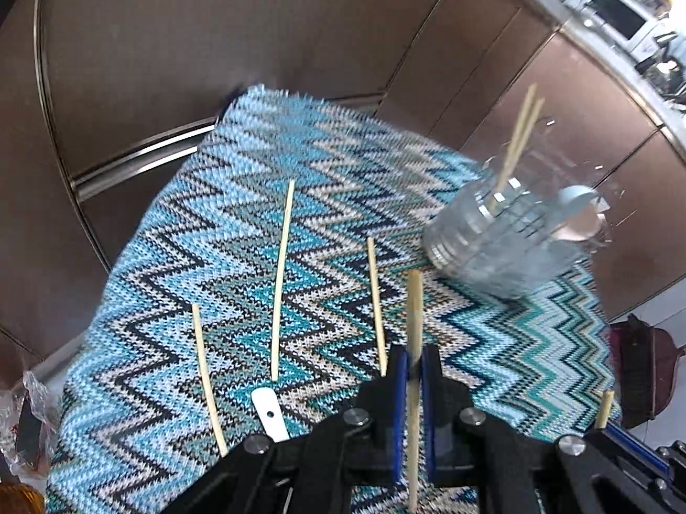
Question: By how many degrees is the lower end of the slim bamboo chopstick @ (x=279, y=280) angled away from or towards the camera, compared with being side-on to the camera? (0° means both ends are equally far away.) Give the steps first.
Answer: Ends: lower (x=274, y=381); upper (x=293, y=179)
Axis, upper to lower (right, down, forward): x=0.00, y=0.85, z=-0.53
Result: 31 deg towards.

